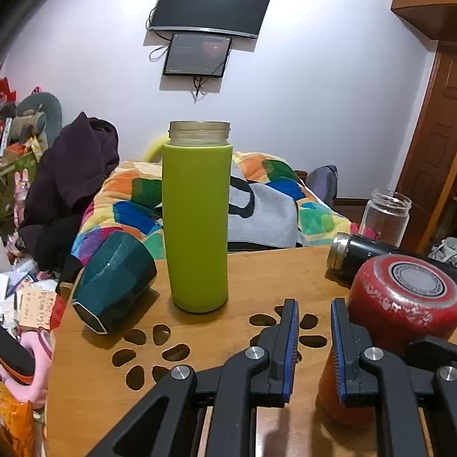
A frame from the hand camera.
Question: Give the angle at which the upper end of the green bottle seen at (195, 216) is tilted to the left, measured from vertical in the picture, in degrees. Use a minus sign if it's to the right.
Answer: 2

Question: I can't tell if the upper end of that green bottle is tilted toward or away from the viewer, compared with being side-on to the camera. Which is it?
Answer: toward

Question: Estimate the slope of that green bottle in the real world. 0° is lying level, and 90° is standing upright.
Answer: 88 degrees

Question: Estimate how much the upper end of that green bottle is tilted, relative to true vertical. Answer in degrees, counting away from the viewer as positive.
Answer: 1

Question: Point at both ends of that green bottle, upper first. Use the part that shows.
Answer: (197, 121) and (205, 312)

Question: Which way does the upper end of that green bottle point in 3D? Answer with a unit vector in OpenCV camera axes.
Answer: x=0.00, y=-0.91, z=-0.42

